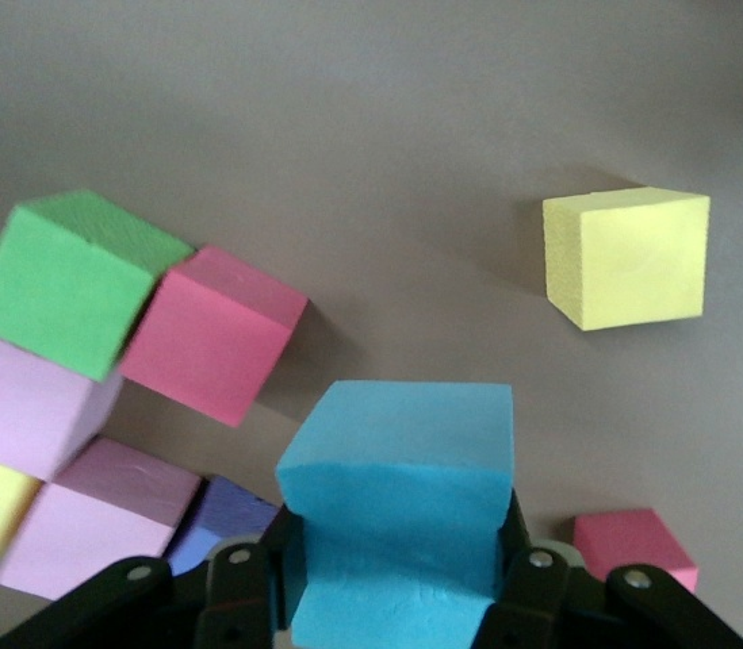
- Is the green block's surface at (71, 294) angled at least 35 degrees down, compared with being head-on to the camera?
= no
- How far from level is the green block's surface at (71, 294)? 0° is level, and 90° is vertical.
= 1 degree
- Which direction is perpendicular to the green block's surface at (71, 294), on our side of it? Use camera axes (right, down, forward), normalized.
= [0.02, 0.31, -0.95]
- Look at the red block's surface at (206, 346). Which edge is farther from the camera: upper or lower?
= the lower edge
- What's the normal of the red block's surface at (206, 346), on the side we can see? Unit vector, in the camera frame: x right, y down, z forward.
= [-0.01, 0.31, -0.95]
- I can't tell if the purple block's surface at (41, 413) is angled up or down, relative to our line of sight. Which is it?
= down
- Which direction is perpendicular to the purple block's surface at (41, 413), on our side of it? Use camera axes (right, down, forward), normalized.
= [0.03, 0.31, -0.95]
